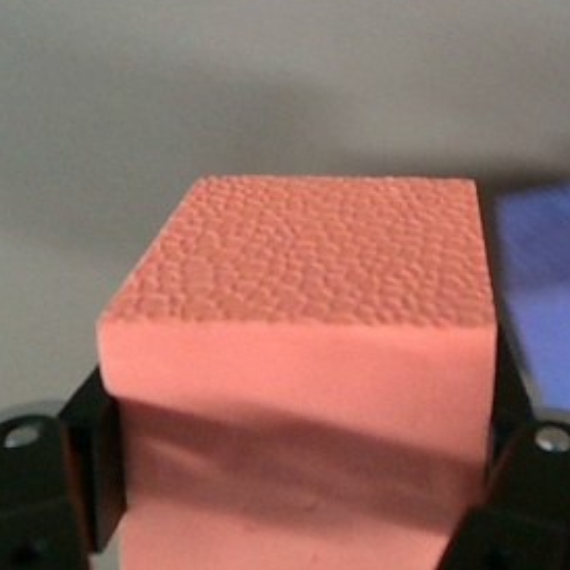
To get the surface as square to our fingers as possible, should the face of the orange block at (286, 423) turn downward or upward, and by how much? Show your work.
Normal (right, down, forward): x=-0.12, y=0.46, z=-0.88
Fingers: x=0.10, y=-0.33, z=0.94
Result: Turn it up by 8°.

